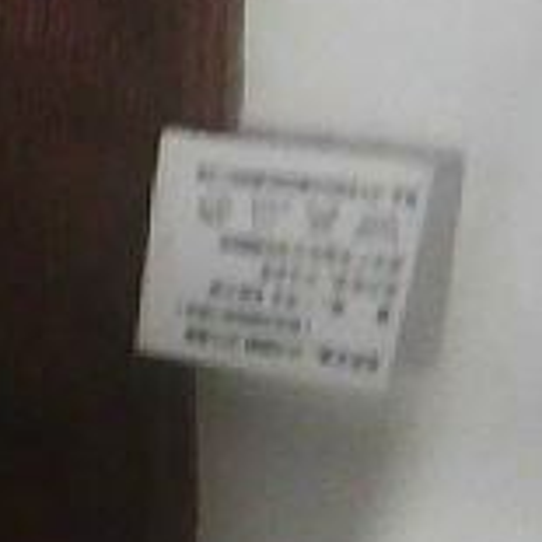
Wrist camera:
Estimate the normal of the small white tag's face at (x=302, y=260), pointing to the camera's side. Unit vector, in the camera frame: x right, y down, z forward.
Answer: (-0.17, 0.05, -0.98)
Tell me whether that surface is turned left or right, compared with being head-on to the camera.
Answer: left
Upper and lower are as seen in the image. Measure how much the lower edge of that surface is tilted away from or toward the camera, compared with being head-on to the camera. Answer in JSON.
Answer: {"direction": "away", "degrees": 3}
